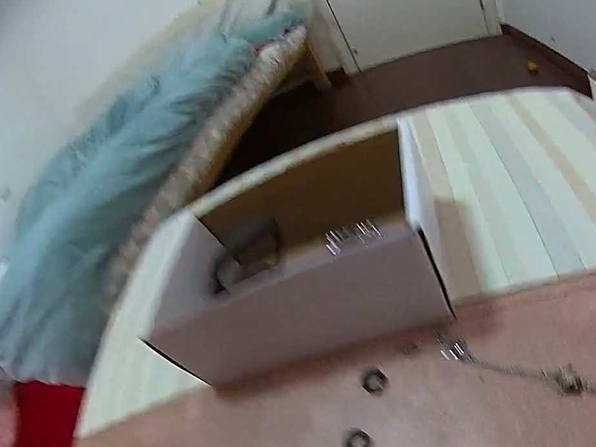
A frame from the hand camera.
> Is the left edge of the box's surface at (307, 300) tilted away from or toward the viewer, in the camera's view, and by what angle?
6° away
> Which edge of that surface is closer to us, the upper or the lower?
upper
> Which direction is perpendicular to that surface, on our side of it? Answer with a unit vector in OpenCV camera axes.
(-0.11, 0.61, -0.78)
